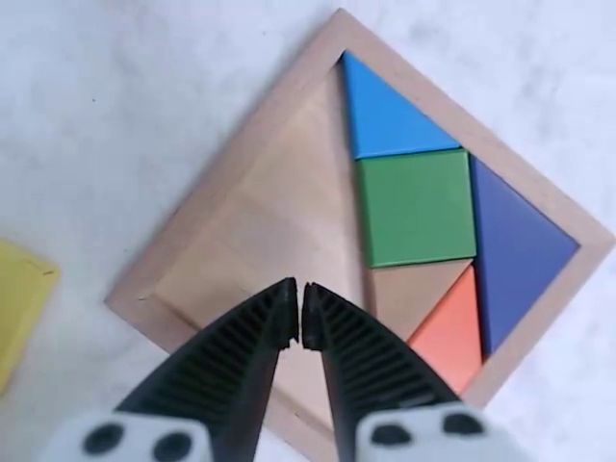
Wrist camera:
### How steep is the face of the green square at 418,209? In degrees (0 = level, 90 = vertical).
1°

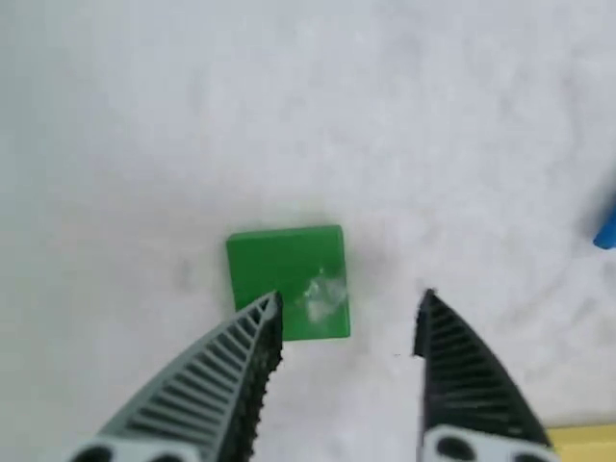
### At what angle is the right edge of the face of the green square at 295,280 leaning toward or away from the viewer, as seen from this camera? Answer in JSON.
{"direction": "toward", "degrees": 5}

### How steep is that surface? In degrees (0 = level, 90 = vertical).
1°

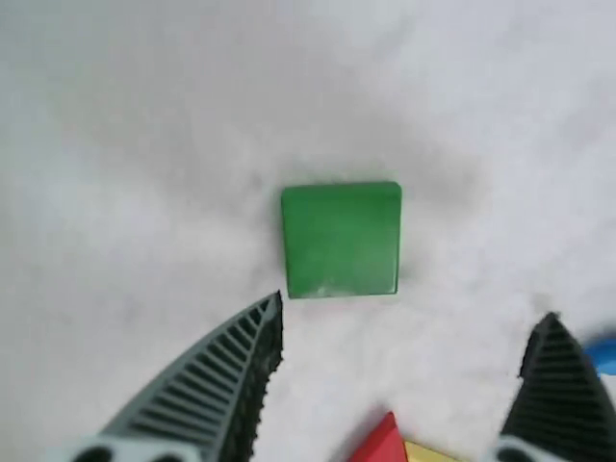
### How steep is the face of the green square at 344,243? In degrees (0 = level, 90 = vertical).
2°

